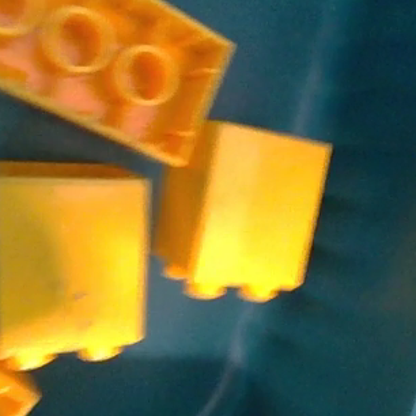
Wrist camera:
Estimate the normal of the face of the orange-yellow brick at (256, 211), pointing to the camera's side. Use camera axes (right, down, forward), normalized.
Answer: (0.39, 0.18, -0.90)
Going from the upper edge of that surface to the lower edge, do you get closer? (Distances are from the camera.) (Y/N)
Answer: N
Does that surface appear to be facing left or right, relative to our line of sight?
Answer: Right.
